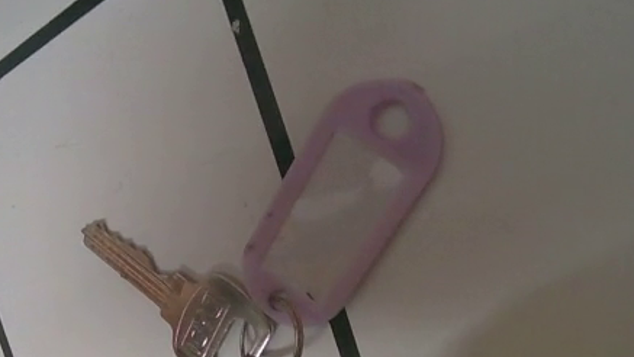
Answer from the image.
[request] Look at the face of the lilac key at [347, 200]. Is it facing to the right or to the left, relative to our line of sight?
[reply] left
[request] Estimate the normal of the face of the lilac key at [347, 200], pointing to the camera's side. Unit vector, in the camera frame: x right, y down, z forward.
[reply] (-0.35, 0.02, -0.94)
